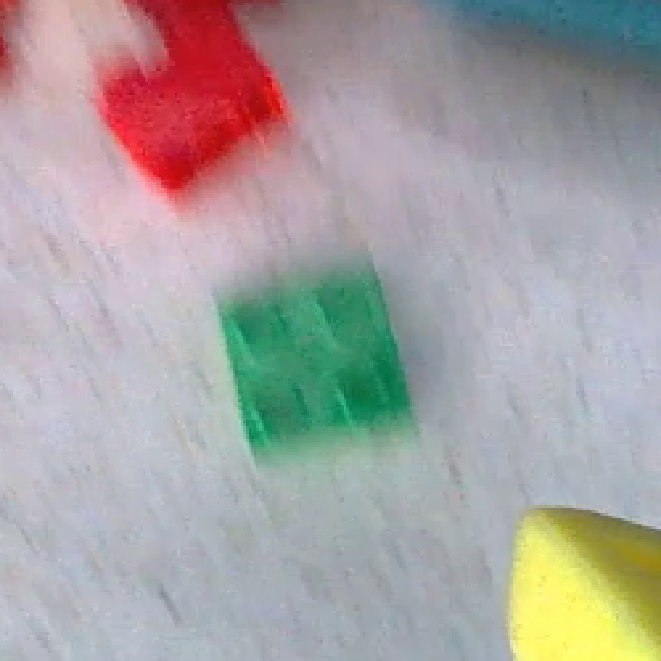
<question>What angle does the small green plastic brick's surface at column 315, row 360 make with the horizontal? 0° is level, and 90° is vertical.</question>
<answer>4 degrees</answer>
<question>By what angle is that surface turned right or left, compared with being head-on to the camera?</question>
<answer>left by 1 degree</answer>
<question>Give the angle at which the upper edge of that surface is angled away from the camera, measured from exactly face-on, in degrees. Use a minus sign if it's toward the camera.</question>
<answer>2</answer>
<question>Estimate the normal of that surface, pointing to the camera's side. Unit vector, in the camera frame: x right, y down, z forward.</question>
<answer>[0.00, -0.06, -1.00]</answer>
